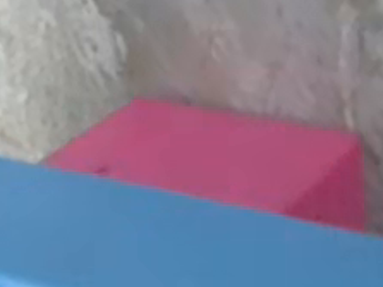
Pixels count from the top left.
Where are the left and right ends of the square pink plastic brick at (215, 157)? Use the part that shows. (54, 129) and (373, 185)
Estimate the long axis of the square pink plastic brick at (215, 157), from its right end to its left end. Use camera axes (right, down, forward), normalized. [-0.81, -0.14, 0.57]
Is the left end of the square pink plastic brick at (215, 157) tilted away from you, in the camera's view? Yes.
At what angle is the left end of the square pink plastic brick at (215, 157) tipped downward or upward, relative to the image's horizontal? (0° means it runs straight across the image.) Up by 10°.
